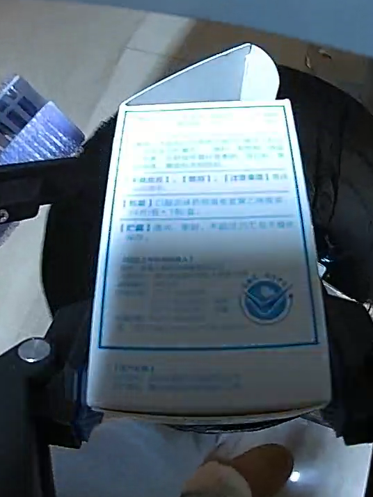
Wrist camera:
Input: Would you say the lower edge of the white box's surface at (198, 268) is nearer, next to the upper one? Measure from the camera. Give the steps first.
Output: Normal (right, down, forward): x=-0.10, y=-0.39, z=-0.92
Result: yes
